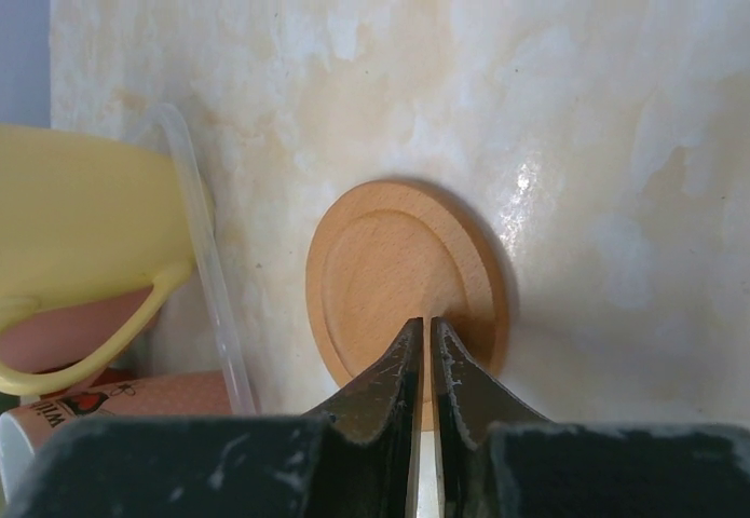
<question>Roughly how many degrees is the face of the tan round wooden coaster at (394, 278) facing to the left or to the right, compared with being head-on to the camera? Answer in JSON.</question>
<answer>{"direction": "left", "degrees": 41}</answer>
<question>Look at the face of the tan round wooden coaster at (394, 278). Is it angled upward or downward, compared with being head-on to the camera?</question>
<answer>down</answer>
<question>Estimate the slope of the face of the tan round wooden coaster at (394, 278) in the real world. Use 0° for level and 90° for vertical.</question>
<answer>2 degrees</answer>
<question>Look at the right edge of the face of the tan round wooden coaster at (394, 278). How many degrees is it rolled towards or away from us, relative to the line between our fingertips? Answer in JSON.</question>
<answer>{"direction": "towards", "degrees": 35}</answer>
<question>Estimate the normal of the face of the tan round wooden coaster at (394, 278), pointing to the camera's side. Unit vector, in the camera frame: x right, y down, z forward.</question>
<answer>(-0.68, 0.13, -0.73)</answer>
